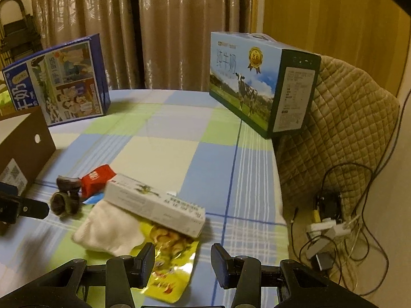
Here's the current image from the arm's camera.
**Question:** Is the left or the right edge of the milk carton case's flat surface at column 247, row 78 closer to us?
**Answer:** Right.

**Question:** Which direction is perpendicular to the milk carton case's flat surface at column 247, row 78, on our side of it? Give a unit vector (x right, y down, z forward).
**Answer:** x=-0.90, y=0.22, z=-0.37

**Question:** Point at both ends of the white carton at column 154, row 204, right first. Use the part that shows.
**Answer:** column 203, row 224 and column 106, row 184

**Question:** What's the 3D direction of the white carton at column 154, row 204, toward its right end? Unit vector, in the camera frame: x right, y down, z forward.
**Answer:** x=0.91, y=0.40, z=0.08

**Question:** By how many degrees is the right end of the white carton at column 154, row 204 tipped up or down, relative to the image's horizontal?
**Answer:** 23 deg down.

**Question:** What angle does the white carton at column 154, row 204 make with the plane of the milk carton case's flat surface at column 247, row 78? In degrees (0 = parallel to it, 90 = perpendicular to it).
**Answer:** 50 deg.

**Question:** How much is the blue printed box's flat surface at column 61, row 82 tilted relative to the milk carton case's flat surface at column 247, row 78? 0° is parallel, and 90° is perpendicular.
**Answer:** 75 deg.

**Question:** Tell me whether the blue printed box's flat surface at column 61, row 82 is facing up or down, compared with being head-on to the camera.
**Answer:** Down.

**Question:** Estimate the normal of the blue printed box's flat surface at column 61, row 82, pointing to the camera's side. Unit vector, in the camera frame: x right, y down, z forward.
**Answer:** x=0.18, y=0.62, z=-0.77

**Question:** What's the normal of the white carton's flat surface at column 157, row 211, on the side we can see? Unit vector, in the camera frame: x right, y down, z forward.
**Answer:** x=0.05, y=0.09, z=-0.99

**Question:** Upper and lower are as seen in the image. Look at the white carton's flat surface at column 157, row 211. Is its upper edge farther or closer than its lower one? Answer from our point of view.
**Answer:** Closer.

